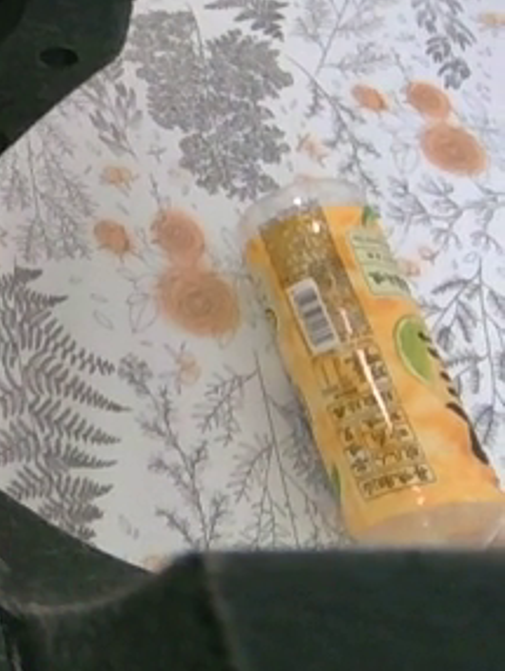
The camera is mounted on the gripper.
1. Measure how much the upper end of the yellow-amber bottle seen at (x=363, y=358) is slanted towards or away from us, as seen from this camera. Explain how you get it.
Ends: upper (x=297, y=183); lower (x=436, y=549)
Axis, lower to upper (right, down, forward): x=-0.24, y=-0.89, z=0.38
Result: Away by 20°
